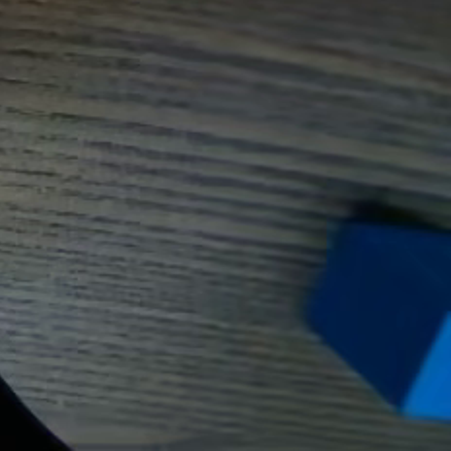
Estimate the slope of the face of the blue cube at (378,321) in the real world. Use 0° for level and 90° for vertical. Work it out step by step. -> Normal (right, down, forward): [-0.84, -0.08, -0.54]
Up: [0.48, 0.45, -0.76]
Result: 88 degrees
